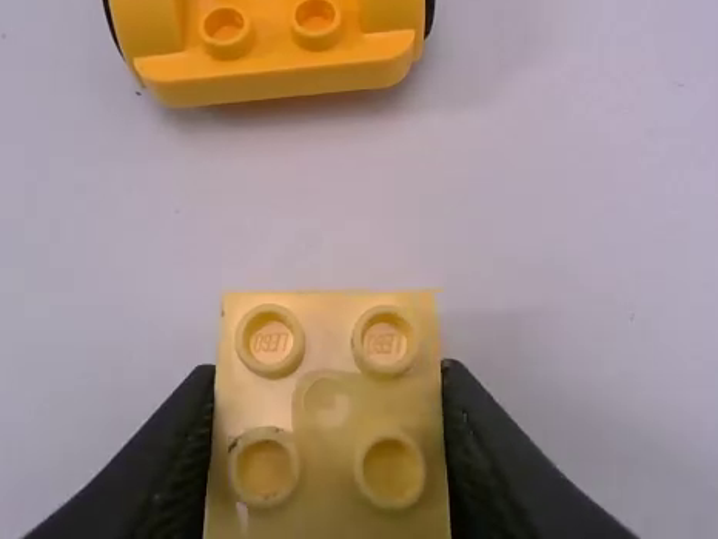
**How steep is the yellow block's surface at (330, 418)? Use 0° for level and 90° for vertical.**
1°

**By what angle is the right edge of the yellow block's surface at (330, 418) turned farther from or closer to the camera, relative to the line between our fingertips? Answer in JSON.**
{"direction": "closer", "degrees": 2}

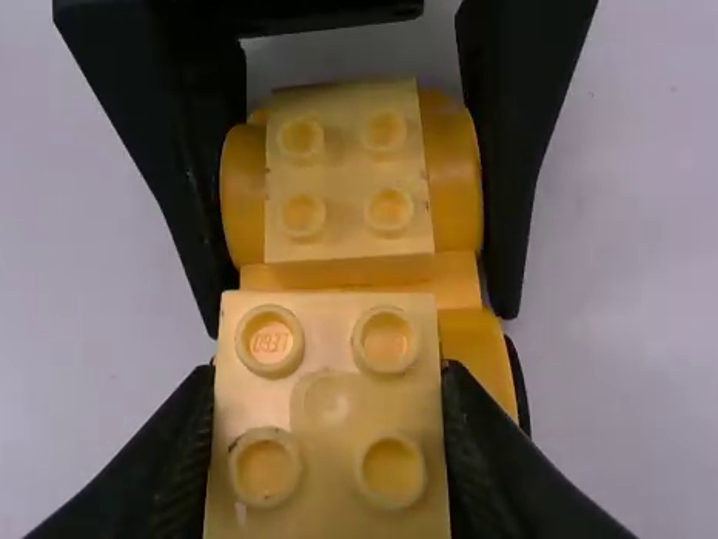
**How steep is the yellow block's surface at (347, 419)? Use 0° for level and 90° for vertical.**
4°

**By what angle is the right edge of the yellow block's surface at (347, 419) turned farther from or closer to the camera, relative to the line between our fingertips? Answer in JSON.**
{"direction": "closer", "degrees": 3}

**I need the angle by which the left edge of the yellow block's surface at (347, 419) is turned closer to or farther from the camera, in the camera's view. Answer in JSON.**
{"direction": "farther", "degrees": 2}

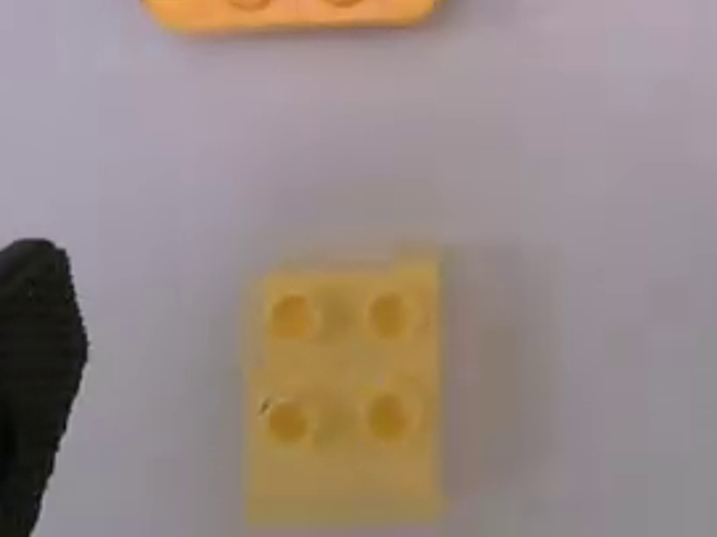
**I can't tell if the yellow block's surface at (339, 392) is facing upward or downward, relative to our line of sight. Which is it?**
down

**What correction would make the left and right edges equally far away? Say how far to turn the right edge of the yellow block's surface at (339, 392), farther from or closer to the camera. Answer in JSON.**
{"turn": "farther", "degrees": 6}

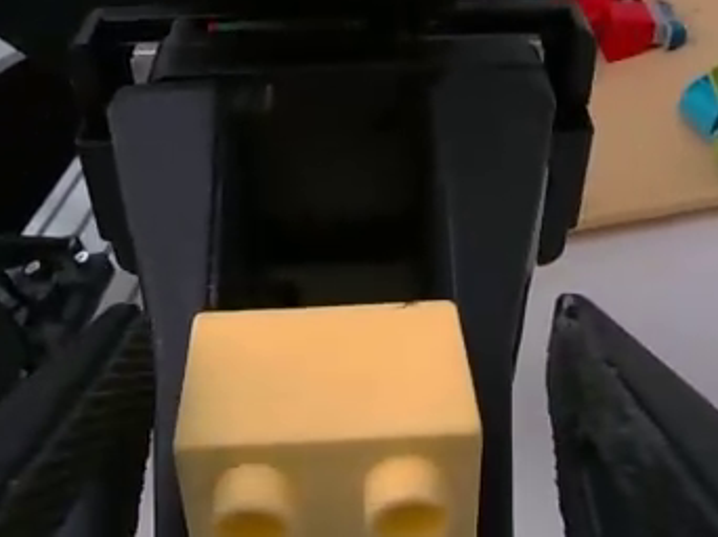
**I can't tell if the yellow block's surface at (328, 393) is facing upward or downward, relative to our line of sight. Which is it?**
up

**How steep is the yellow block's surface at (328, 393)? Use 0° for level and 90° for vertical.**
20°

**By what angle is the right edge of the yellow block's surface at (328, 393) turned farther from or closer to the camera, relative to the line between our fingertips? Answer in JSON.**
{"direction": "closer", "degrees": 2}

